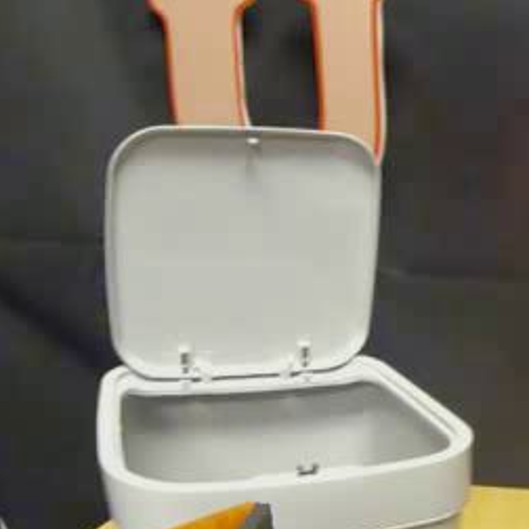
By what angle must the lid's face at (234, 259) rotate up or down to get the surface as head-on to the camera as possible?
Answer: turn it up by 15 deg
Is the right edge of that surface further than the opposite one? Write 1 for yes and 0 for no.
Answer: 1
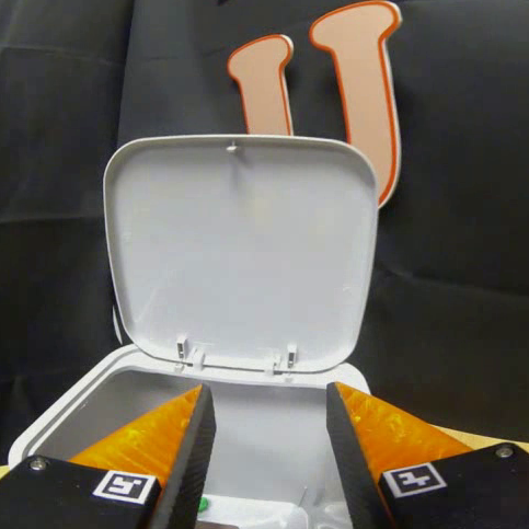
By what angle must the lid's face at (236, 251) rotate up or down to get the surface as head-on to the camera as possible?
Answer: turn it up by 15 deg
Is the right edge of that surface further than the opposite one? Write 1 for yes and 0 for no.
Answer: 0
